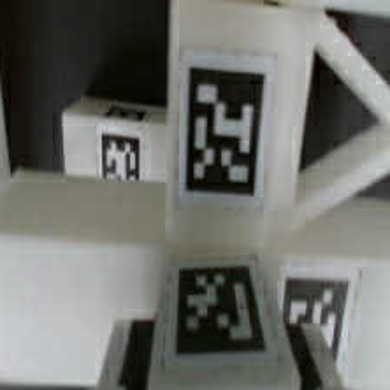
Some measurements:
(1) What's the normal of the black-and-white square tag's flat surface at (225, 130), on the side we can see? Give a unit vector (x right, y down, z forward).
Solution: [0.00, 0.40, -0.92]
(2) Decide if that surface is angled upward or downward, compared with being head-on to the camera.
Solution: Down
